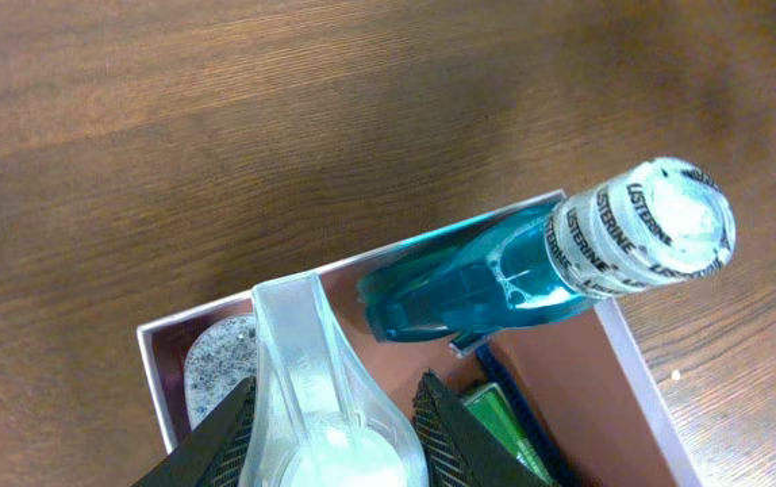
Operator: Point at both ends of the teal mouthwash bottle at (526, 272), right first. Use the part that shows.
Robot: (729, 206) and (368, 322)
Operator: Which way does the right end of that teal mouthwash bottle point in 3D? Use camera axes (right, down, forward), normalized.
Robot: [0.55, -0.31, -0.77]
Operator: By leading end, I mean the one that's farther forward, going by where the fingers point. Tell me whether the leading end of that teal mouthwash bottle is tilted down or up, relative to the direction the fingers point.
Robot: Down.
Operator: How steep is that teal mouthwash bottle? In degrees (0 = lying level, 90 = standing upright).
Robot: 72°.
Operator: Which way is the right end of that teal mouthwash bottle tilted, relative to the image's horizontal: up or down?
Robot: Up.
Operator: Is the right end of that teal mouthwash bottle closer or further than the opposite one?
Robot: Closer.
